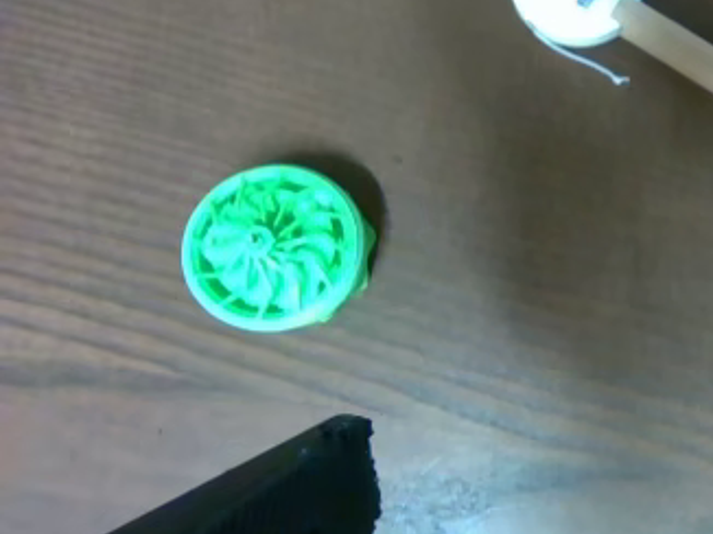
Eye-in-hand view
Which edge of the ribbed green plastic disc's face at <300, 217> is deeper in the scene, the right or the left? left
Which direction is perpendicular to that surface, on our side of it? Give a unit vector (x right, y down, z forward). (-0.25, -0.06, -0.97)
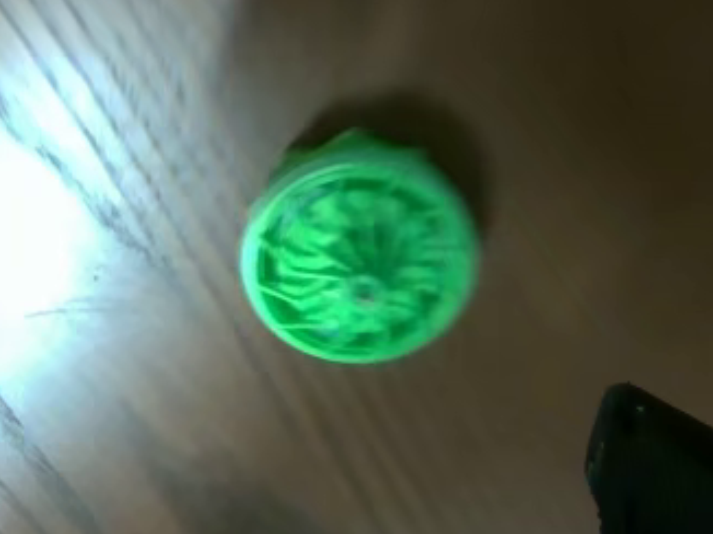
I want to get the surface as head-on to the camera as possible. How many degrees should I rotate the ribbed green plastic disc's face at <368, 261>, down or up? turn it up by 27°
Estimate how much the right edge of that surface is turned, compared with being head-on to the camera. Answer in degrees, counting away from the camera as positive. 6
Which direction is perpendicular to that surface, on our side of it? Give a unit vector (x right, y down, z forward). (0.08, 0.46, -0.88)
